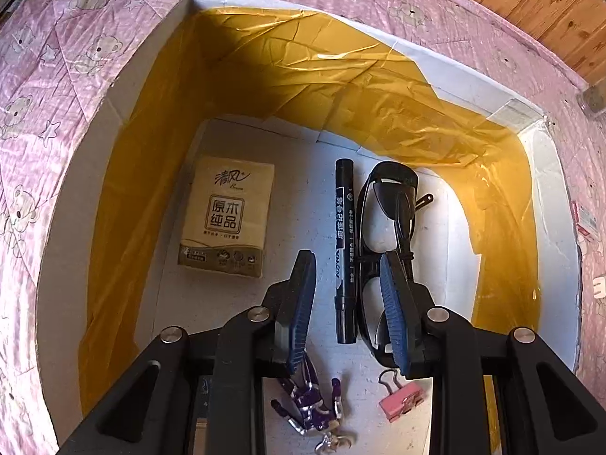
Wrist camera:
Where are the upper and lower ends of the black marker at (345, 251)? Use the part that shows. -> (345, 158) and (346, 343)
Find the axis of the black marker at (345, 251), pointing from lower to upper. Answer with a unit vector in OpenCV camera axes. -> [0.04, -0.98, 0.21]
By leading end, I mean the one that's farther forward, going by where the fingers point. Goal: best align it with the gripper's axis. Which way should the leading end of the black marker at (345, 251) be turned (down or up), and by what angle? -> turn it 54 degrees down
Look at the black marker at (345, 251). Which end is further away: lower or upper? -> the upper end
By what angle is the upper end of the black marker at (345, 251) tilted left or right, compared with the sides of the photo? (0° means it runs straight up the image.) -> 0 degrees
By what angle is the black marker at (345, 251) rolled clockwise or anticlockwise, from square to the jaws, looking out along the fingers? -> 0 degrees
